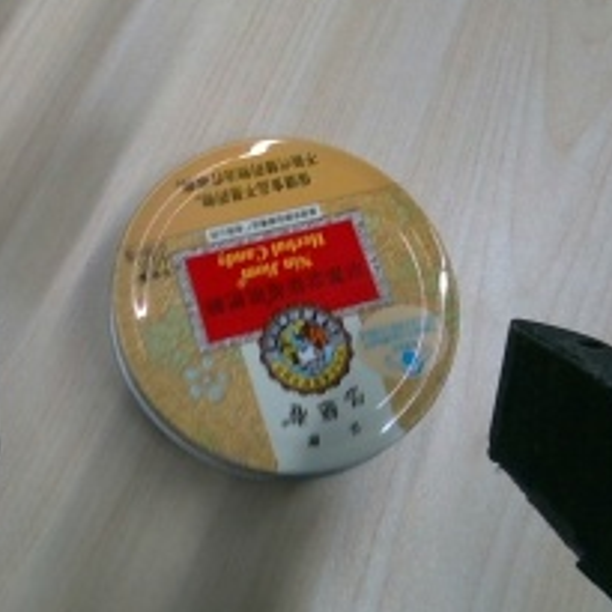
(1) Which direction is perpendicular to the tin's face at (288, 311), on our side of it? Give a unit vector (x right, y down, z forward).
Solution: (0.24, -0.29, -0.93)
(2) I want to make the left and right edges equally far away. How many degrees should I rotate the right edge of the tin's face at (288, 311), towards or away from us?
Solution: turn it 13 degrees towards us
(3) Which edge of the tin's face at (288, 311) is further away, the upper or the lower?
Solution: upper
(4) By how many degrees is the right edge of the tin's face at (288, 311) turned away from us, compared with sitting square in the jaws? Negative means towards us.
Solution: 4
